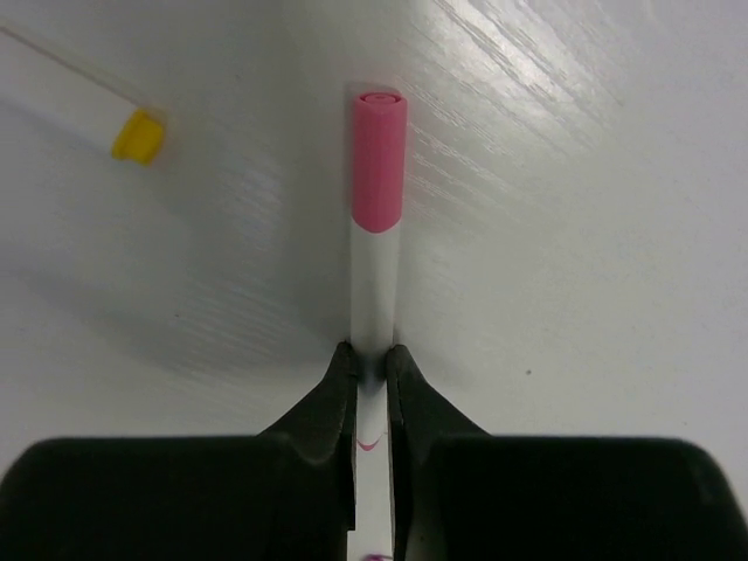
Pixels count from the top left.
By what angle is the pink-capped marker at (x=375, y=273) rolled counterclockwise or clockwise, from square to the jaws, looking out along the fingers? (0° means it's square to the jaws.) 2° clockwise
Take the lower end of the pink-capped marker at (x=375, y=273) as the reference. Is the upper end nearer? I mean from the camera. Yes
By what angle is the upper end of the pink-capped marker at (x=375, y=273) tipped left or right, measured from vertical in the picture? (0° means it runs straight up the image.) 2° right
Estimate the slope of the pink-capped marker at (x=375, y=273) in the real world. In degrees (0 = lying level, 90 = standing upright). 1°
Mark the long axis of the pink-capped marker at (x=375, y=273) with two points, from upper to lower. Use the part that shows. (x=380, y=92) and (x=370, y=450)
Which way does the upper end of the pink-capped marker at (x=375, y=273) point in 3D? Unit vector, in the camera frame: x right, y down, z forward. (0.02, -0.82, -0.57)
